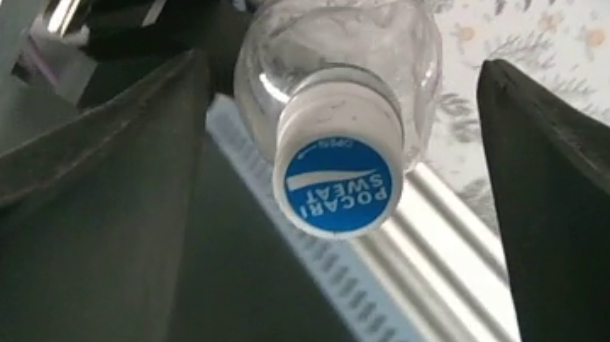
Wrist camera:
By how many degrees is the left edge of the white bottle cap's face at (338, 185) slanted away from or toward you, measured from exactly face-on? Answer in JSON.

{"direction": "away", "degrees": 3}

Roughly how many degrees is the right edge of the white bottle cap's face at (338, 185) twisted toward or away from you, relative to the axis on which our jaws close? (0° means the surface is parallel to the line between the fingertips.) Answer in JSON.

{"direction": "toward", "degrees": 1}

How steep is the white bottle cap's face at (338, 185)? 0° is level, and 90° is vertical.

43°

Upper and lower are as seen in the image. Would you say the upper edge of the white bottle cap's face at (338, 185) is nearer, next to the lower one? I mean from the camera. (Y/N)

Y

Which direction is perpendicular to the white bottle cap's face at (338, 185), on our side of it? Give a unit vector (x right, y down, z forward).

x=-0.09, y=0.47, z=-0.88

